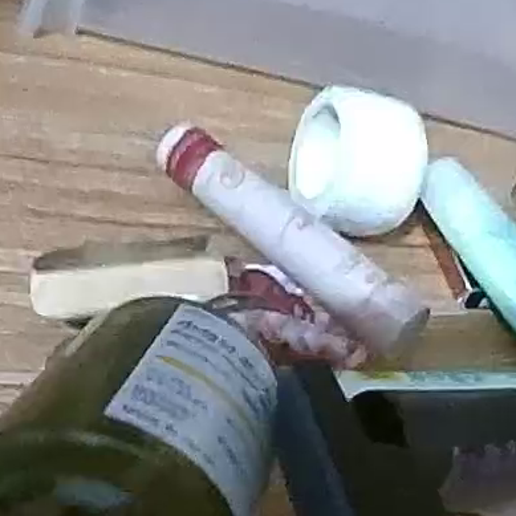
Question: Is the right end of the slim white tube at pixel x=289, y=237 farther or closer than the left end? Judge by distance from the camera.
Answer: closer

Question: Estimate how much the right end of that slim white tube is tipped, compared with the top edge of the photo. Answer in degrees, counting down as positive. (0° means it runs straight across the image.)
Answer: 39

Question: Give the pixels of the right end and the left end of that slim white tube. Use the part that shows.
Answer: x=414, y=337 and x=163, y=137

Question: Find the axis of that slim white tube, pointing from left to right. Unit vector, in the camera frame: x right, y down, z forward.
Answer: [0.68, 0.57, -0.47]

